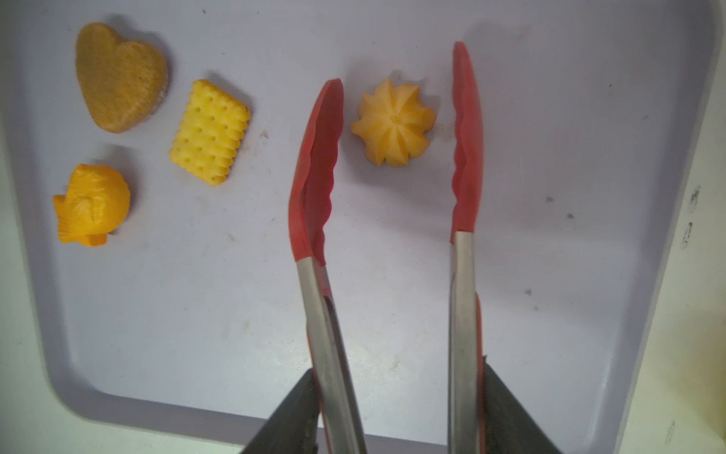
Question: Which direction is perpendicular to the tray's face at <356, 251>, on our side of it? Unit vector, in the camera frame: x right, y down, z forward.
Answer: [-0.13, 0.13, -0.98]

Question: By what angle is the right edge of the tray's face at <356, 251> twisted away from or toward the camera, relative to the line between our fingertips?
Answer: Toward by 5 deg.

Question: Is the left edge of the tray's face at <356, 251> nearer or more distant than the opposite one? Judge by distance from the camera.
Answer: More distant.

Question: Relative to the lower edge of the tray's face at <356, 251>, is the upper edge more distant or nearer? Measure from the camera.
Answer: Nearer.

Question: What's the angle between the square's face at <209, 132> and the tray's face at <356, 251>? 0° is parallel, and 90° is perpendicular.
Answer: 6 deg.

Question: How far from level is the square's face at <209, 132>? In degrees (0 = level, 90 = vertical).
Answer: 6 deg.

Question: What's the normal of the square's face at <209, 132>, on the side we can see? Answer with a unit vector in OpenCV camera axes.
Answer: [-0.02, 0.15, -0.99]

